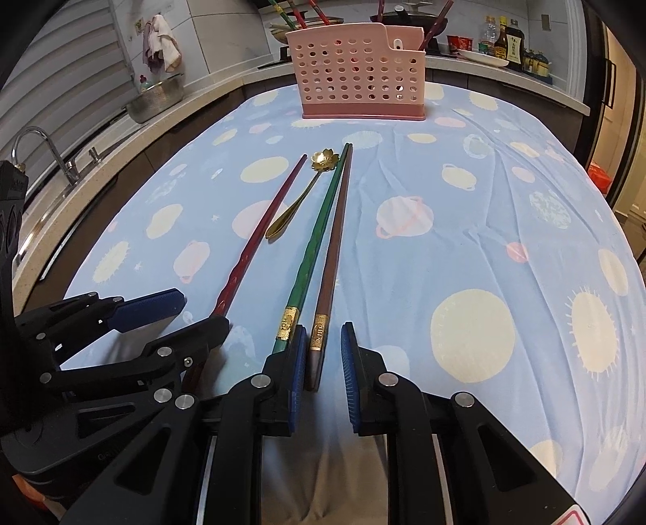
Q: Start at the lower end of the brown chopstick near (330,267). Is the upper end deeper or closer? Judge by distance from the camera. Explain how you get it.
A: Ends: upper (351,144); lower (309,390)
Axis, lower to upper (right, down, forward): [0.15, -0.78, 0.61]
Result: Deeper.
